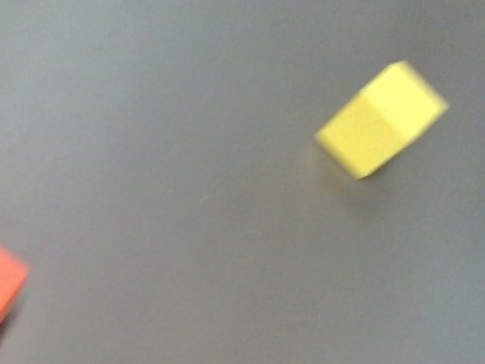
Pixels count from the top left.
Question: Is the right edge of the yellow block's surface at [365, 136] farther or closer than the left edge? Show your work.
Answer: Normal (right, down, forward): (-0.45, 0.36, -0.82)
Result: Closer

